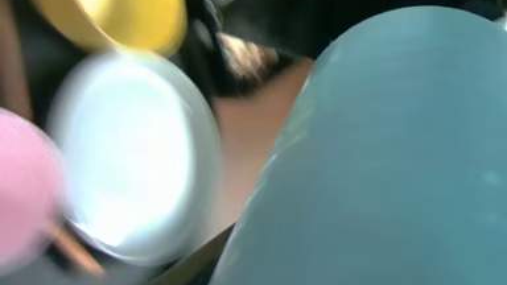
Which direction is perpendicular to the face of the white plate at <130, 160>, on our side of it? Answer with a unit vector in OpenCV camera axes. x=0.86, y=-0.13, z=-0.50
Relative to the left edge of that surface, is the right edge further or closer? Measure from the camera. Further
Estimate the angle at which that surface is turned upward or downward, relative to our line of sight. Up by 9 degrees
